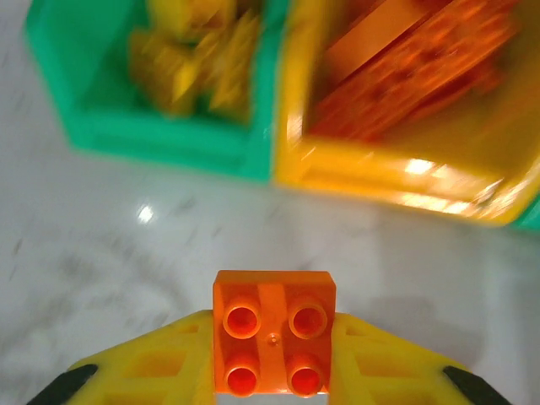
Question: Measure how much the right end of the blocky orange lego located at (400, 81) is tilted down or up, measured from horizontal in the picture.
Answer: up by 35 degrees

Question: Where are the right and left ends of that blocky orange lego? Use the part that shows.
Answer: (514, 1) and (316, 140)

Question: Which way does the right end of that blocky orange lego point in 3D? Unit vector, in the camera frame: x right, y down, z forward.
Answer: [0.79, -0.53, -0.31]

